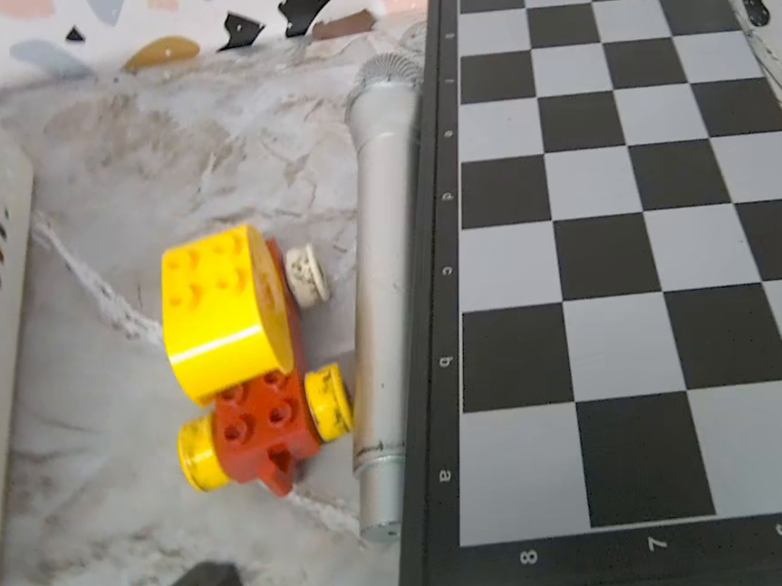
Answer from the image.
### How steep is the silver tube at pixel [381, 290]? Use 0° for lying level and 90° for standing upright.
3 degrees

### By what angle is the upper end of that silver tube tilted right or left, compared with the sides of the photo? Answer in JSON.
{"direction": "none", "degrees": 0}

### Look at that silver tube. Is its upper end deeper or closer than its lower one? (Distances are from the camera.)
deeper

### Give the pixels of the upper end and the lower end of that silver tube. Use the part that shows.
[383, 52] and [380, 541]

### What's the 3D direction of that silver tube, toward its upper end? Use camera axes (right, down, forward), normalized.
[-0.01, -0.84, 0.54]

